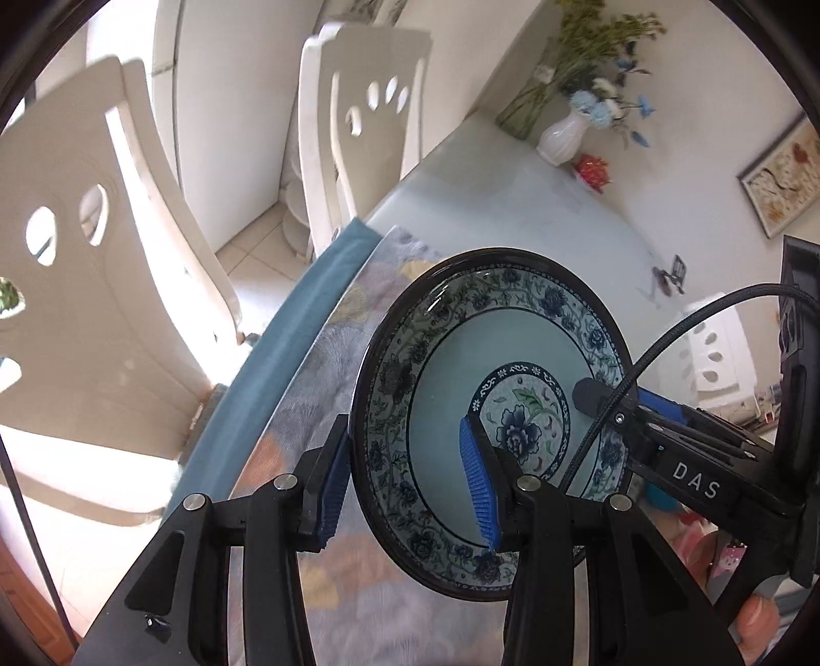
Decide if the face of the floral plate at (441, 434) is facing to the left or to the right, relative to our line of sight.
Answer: Right
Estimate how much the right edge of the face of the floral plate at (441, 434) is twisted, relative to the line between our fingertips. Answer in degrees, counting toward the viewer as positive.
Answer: -19
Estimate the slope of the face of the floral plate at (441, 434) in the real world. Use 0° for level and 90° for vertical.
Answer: 8 degrees
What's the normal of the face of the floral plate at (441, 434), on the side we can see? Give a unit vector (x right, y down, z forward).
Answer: [0.34, -0.33, -0.88]
